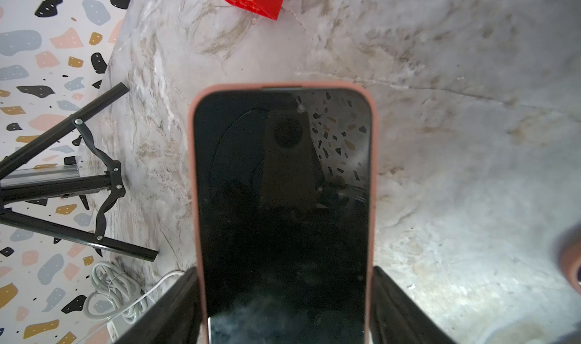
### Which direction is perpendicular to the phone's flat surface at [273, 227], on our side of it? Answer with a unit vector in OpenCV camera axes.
[0.01, 0.15, -0.99]

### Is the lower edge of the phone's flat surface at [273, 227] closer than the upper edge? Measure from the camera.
No

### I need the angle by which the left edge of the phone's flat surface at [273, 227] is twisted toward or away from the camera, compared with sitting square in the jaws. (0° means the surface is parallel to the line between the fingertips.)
0°

